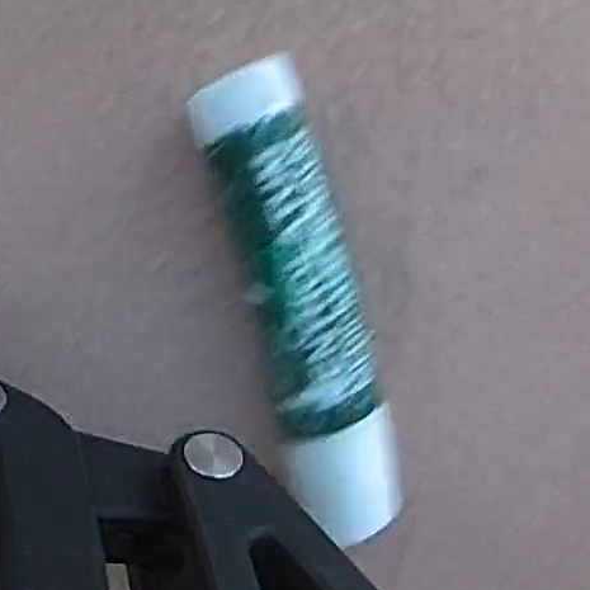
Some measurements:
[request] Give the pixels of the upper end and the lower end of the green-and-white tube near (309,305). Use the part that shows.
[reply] (241,68) and (344,547)
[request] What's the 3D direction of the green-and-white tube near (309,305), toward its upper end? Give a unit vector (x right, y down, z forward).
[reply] (-0.28, -0.95, -0.15)
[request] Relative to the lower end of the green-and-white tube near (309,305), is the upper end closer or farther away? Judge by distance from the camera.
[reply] Closer
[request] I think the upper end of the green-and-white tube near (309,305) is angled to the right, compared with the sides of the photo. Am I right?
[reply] Nope
